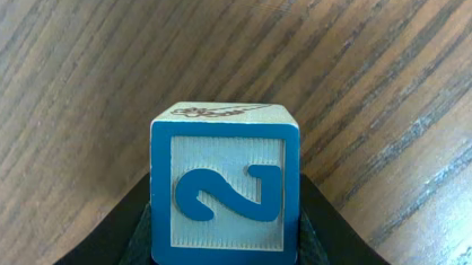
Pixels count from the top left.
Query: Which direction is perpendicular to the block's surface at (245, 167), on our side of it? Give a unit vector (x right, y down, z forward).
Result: x=-0.02, y=0.21, z=-0.98
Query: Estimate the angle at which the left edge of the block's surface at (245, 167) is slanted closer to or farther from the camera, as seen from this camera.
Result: 0°
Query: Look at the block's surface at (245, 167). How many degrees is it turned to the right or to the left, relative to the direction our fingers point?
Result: 4° left
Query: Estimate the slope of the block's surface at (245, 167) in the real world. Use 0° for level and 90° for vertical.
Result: 16°
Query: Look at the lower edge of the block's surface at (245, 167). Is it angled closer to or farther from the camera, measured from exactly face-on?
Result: farther
